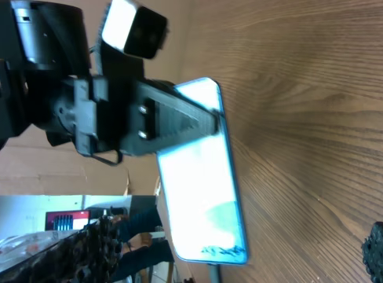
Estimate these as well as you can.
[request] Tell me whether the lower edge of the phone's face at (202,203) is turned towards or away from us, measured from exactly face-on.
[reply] Away.
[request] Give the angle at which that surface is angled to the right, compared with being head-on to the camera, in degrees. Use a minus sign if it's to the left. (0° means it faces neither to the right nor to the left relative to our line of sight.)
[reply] -39
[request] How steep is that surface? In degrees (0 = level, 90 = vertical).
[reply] 32°.
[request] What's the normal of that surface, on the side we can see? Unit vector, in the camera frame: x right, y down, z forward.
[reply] [-0.64, 0.09, -0.77]
